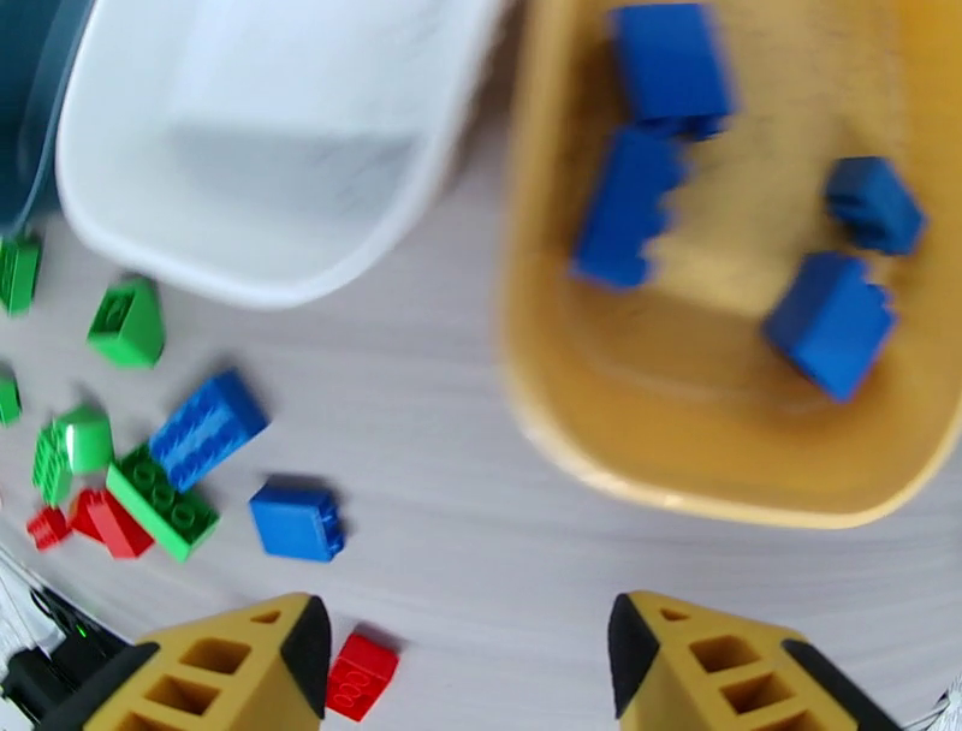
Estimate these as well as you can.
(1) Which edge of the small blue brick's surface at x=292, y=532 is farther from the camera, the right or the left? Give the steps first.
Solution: Normal (right, down, forward): [-0.15, 0.27, -0.95]
Result: The left edge.
